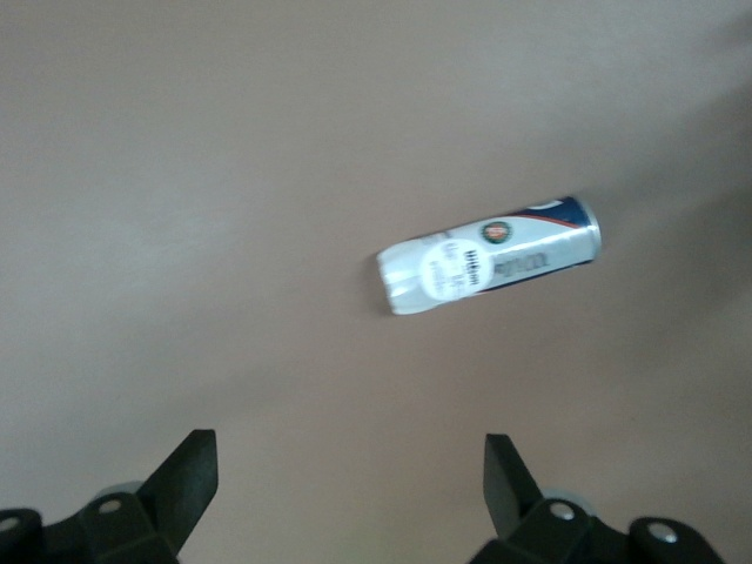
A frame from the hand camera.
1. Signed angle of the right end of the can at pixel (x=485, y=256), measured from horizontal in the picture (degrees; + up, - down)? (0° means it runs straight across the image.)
17
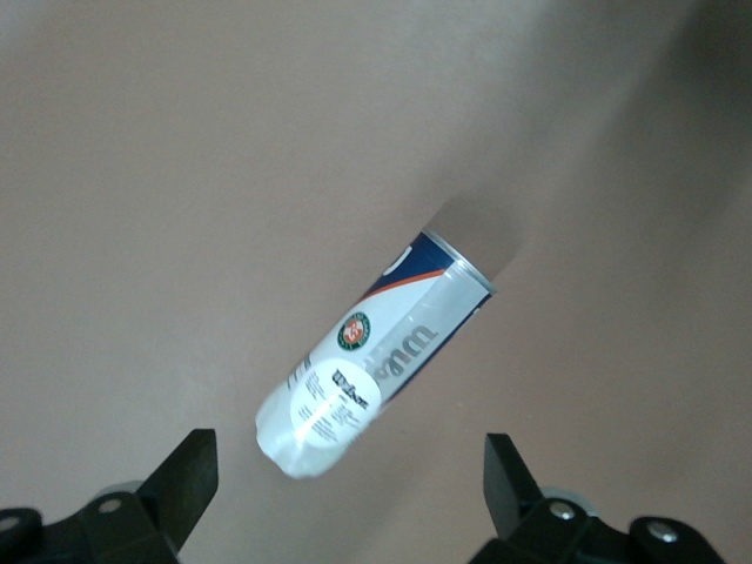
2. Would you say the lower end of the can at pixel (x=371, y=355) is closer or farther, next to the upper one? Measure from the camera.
Farther.
